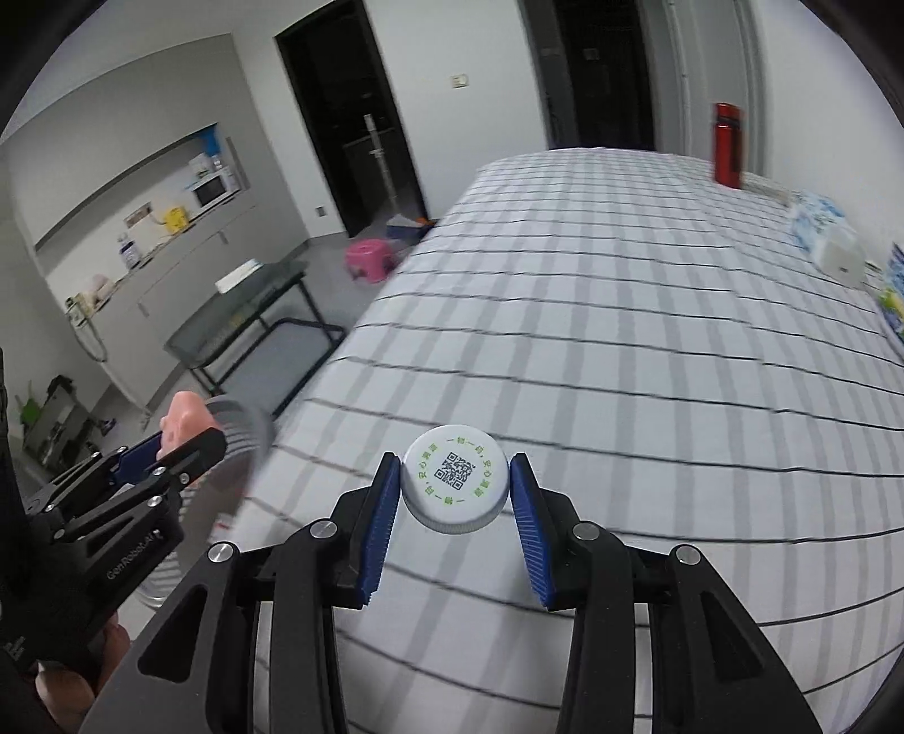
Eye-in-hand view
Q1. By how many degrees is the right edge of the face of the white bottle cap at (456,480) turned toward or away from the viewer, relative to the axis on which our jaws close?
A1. Toward the viewer by 2°.

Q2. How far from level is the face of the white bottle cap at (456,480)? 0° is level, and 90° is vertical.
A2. 15°.

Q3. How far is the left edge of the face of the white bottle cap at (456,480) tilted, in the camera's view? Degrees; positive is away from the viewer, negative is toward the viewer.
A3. 2

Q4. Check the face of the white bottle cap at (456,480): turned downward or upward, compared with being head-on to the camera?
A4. Upward.

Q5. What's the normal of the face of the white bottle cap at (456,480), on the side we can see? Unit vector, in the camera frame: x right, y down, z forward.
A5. (-0.04, -0.58, -0.81)

